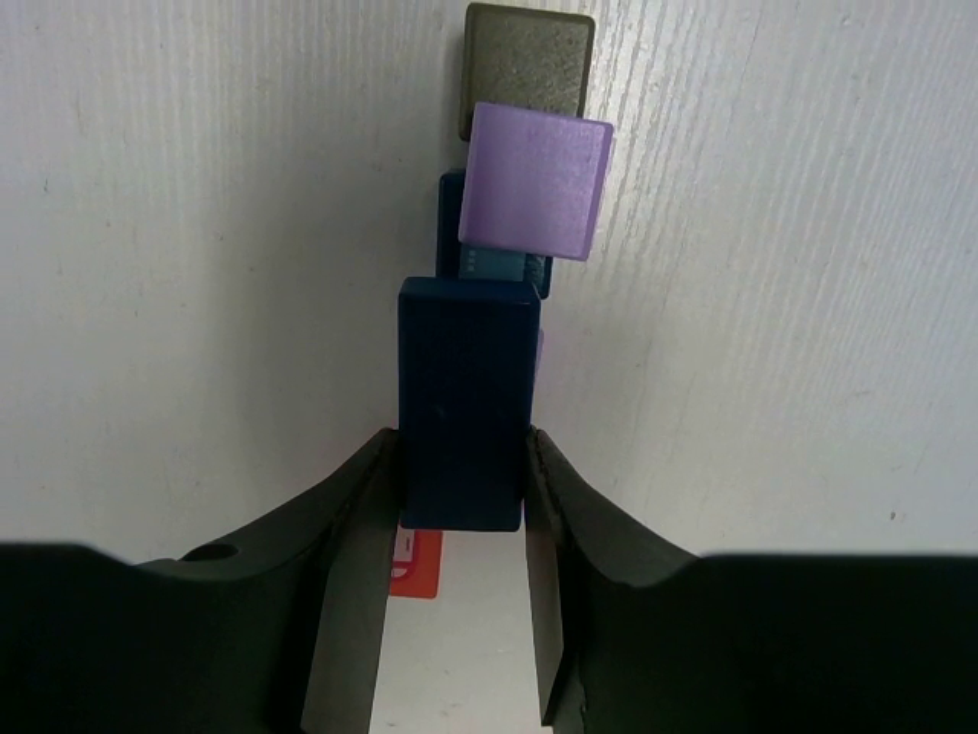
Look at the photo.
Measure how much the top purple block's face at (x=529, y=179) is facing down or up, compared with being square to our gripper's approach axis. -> 33 degrees up.
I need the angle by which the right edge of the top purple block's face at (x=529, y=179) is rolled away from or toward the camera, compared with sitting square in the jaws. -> 1 degree toward.
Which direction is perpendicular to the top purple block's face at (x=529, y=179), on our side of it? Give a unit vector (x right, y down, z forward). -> (-0.03, 0.29, -0.96)
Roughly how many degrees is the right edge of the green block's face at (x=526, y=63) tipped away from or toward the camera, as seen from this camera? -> 3 degrees away.
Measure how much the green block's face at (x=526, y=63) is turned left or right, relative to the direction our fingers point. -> 0 degrees.
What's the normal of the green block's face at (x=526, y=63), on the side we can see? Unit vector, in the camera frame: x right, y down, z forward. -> (0.00, 0.29, -0.96)
